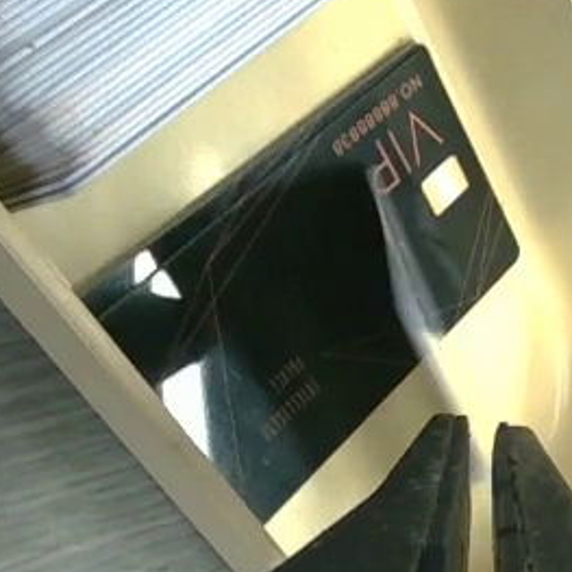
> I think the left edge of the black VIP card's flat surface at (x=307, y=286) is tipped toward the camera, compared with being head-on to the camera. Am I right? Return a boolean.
true
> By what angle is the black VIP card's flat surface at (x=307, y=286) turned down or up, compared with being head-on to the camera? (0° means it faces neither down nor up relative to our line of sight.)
9 degrees down
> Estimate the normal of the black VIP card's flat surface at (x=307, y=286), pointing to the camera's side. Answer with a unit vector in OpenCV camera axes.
[0.49, 0.13, -0.86]
